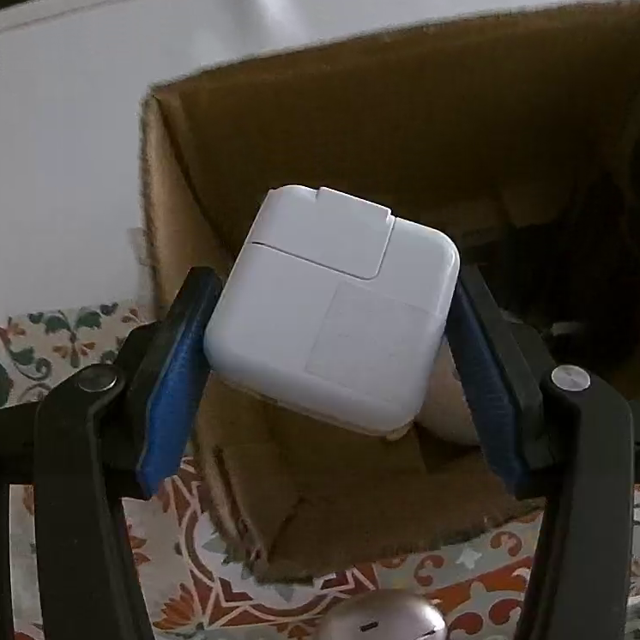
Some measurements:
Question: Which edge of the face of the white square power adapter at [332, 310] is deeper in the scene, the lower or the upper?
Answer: upper

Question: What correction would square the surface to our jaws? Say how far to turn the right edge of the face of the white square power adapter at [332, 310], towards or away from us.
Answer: turn it 2° towards us

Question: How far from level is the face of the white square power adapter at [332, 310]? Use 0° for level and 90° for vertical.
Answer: 4°

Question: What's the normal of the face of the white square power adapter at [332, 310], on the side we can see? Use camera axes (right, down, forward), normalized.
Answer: (0.04, -0.23, -0.97)

